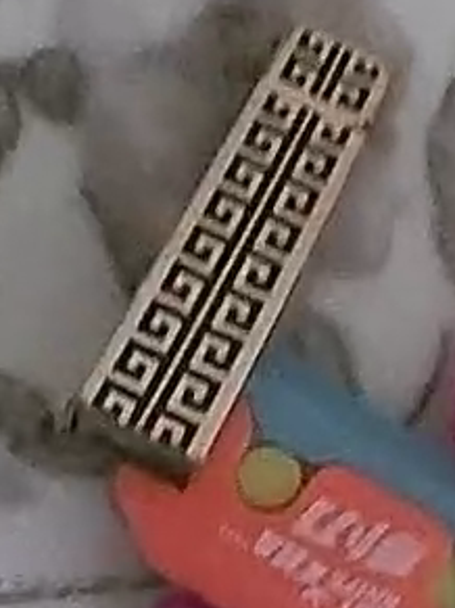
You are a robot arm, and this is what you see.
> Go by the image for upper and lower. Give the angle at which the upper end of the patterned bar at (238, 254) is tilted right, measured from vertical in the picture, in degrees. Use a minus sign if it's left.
27
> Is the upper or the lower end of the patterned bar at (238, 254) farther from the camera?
The upper end.
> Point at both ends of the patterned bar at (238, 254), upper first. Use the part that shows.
(346, 41) and (126, 464)
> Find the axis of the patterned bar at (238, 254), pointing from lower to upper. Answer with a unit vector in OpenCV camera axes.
(0.41, -0.81, 0.42)
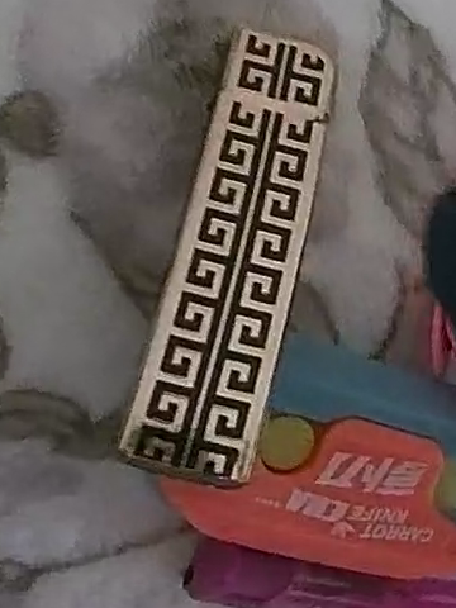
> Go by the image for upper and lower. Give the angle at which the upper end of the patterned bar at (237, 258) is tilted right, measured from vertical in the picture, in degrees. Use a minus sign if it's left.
13
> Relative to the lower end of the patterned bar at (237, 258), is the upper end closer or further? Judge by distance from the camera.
Further.
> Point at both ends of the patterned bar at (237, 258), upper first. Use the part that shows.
(285, 36) and (180, 477)
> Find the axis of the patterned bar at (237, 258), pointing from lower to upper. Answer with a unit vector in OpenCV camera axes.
(0.22, -0.94, 0.27)
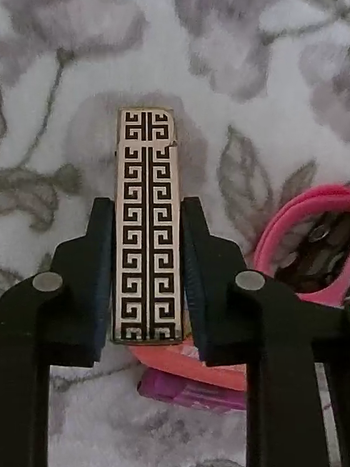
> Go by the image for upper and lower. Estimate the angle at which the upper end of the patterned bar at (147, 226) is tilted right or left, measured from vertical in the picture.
0 degrees.
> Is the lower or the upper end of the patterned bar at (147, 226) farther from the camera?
The upper end.
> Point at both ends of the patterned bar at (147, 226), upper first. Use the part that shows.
(146, 108) and (148, 344)
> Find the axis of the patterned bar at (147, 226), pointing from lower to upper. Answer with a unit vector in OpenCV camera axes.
(-0.04, -0.95, 0.30)
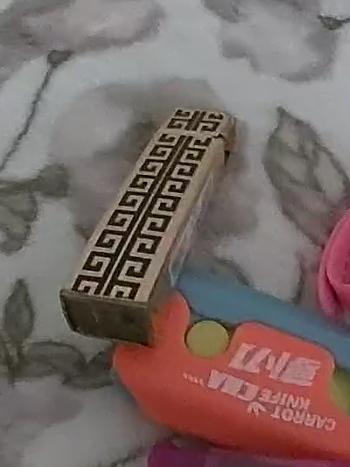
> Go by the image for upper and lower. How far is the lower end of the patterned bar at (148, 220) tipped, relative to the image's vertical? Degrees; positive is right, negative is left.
-27
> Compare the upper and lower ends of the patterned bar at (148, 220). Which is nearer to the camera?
The lower end.
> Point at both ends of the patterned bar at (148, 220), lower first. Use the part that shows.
(92, 340) and (212, 104)
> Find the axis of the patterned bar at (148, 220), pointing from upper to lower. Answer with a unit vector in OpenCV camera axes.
(-0.29, 0.67, -0.68)
